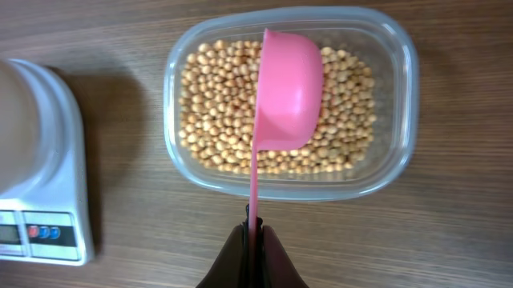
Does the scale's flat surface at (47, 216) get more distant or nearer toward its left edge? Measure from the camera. more distant
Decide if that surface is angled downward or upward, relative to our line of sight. downward
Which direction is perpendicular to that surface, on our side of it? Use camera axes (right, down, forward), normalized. x=-0.19, y=0.16, z=-0.97
